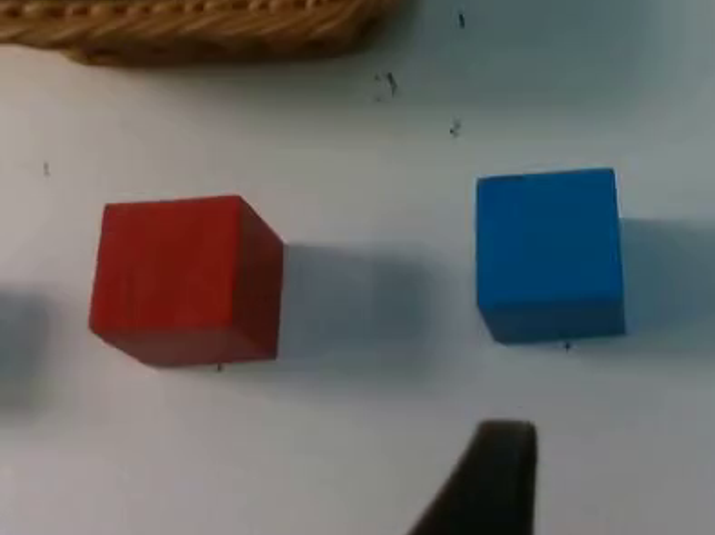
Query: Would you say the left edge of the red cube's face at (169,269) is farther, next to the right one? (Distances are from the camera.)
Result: Yes
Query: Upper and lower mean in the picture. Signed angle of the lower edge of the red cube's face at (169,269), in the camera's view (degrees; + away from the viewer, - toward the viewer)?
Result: -22
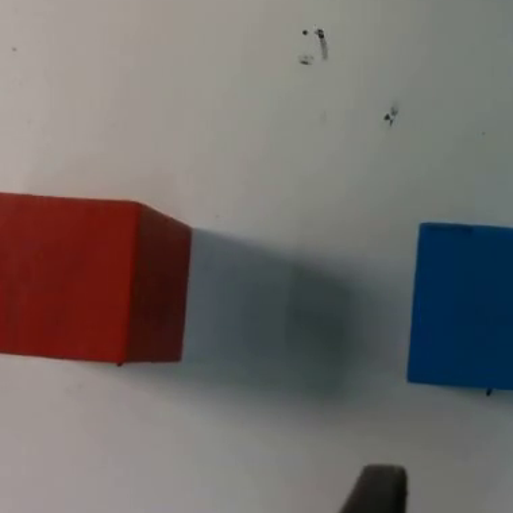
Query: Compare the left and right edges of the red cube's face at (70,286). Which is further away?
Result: Left
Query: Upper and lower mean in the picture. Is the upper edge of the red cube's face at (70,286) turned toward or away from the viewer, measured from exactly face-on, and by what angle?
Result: Away by 6°
